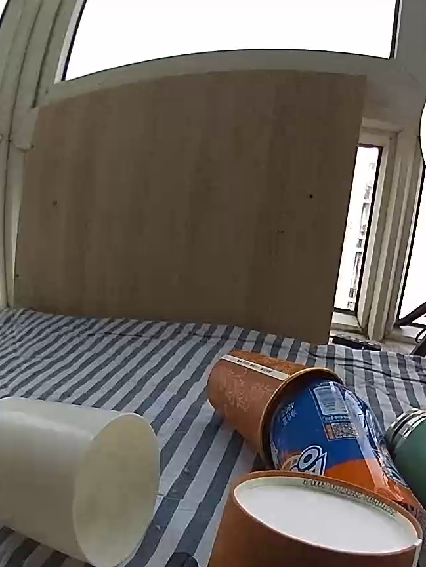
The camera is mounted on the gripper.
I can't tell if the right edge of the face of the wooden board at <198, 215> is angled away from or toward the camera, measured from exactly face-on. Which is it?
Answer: toward
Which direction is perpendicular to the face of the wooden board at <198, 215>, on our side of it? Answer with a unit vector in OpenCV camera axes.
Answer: [-0.32, 0.00, -0.95]
